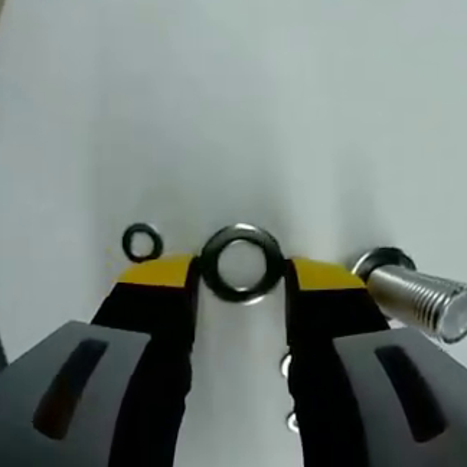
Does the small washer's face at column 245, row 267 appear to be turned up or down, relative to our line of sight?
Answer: Down.
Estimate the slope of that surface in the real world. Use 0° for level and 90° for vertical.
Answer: 1 deg.
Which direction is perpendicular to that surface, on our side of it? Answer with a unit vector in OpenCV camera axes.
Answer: [-0.02, 0.07, -1.00]
